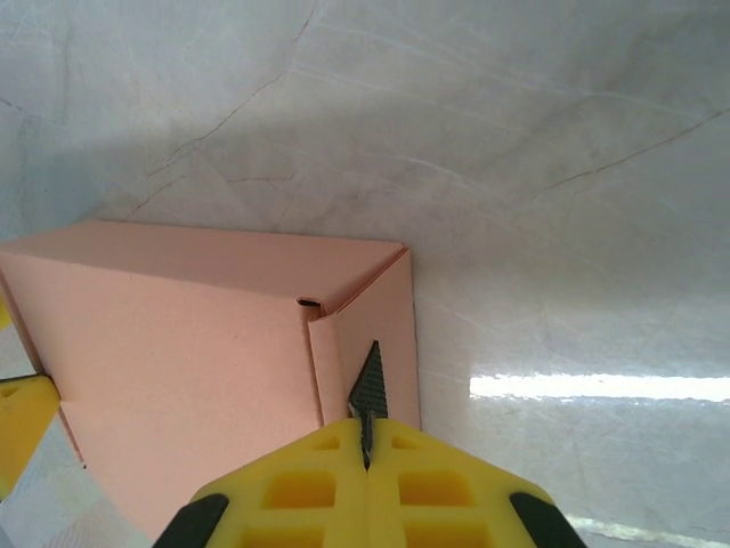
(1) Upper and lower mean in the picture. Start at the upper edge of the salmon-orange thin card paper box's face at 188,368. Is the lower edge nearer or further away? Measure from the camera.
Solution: Further away.
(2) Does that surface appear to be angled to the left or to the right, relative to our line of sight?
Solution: To the left.
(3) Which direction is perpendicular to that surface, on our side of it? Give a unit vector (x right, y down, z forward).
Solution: x=-0.48, y=0.37, z=-0.79
